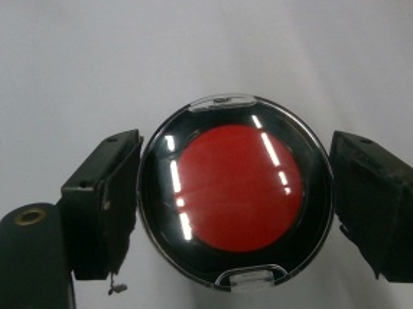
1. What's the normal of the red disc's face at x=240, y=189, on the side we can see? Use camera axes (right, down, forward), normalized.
[-0.01, -0.30, -0.95]
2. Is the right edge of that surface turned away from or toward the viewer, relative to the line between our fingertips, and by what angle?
toward by 2°
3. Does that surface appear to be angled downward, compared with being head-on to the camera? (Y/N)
N
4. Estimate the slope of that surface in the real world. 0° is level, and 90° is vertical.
4°
